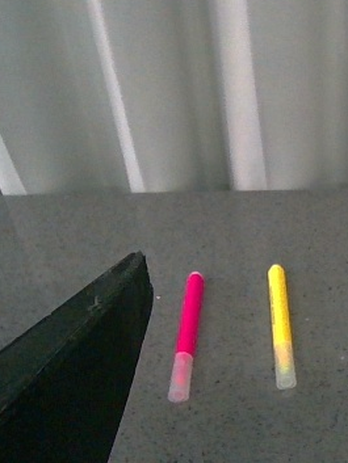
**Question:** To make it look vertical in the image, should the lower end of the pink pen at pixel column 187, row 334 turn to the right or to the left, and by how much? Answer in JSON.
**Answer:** {"turn": "right", "degrees": 9}

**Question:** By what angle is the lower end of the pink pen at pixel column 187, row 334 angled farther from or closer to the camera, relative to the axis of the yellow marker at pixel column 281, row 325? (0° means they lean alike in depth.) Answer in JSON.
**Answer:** {"direction": "farther", "degrees": 2}

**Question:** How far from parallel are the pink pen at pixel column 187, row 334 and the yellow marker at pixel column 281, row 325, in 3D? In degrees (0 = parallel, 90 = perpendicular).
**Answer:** 4°

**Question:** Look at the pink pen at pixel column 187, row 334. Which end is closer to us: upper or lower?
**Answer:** the lower end

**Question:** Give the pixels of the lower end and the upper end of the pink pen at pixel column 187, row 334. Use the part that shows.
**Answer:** column 176, row 402 and column 197, row 272

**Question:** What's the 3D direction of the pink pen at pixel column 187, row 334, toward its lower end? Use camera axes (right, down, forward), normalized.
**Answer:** x=-0.14, y=0.66, z=-0.74

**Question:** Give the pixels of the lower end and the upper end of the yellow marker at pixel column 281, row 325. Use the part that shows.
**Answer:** column 287, row 388 and column 275, row 265

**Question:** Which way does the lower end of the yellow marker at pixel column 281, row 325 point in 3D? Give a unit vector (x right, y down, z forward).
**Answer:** x=-0.08, y=0.64, z=-0.76

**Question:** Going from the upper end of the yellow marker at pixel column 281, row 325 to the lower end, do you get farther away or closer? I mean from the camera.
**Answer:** closer

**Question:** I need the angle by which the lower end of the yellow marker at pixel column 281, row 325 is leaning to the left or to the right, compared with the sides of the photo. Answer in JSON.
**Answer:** {"direction": "right", "degrees": 5}

